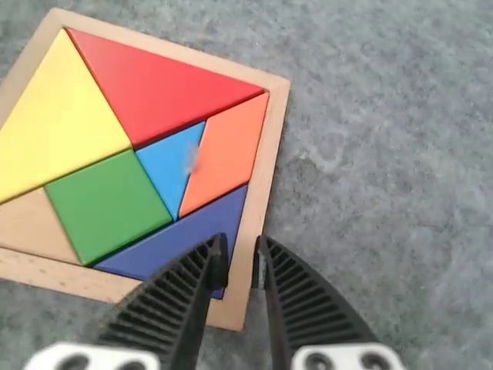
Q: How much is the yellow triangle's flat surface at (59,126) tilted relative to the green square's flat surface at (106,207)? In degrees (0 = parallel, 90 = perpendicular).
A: 4°
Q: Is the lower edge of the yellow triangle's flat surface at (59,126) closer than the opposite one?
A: Yes
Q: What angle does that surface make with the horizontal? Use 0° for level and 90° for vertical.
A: 3°
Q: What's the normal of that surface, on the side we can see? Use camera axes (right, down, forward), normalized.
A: x=0.15, y=-0.38, z=-0.91
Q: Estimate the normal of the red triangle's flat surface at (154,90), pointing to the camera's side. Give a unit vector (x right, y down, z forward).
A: x=0.17, y=-0.37, z=-0.91
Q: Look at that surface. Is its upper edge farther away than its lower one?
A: Yes
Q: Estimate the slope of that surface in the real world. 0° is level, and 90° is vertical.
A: 2°
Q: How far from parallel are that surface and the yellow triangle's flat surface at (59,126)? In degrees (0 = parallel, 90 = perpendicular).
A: 1°
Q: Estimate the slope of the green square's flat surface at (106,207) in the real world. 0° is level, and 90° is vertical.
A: 1°
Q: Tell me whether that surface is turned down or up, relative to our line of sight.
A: Up
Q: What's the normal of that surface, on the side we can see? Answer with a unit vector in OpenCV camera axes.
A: x=0.18, y=-0.33, z=-0.93
